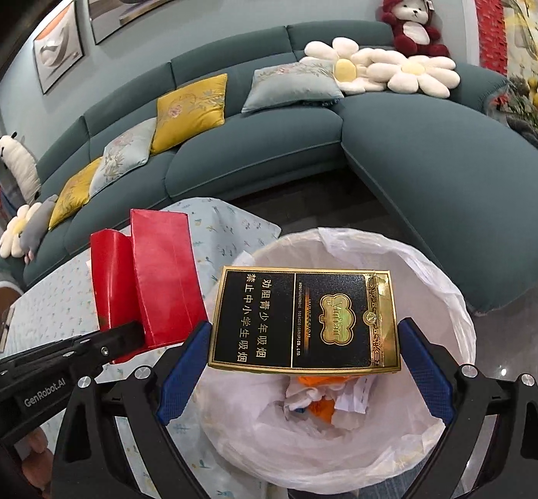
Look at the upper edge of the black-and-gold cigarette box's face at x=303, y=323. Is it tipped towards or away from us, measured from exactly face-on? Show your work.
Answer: Normal (right, down, forward): (-0.15, -0.57, -0.80)
Result: Away.
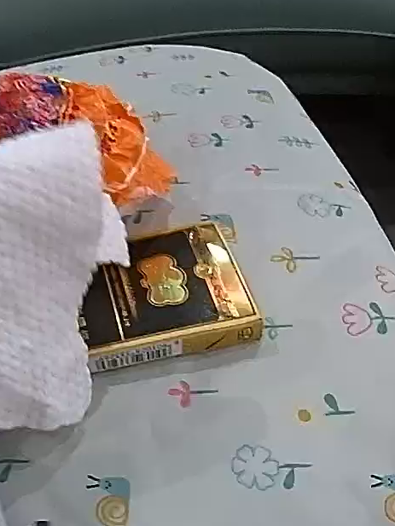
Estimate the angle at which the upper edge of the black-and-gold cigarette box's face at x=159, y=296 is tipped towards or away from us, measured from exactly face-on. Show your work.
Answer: Normal (right, down, forward): (0.00, -0.67, -0.74)
Result: Away by 39 degrees.
